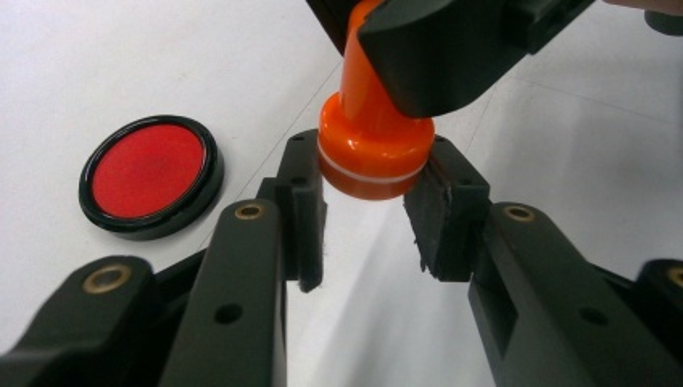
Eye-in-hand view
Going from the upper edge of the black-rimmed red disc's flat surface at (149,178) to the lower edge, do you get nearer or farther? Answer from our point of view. nearer
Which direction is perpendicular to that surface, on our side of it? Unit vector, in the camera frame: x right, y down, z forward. [-0.06, -0.50, -0.86]
